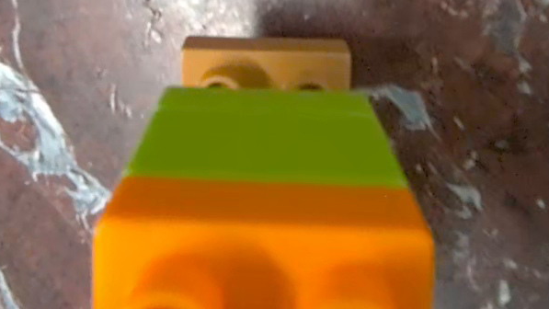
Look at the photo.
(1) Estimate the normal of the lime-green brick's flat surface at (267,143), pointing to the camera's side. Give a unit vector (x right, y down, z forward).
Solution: x=0.03, y=-0.92, z=-0.40
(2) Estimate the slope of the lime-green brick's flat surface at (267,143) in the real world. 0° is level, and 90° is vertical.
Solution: 89°.
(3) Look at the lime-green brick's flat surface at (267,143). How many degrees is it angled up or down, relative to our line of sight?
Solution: Up by 67°.
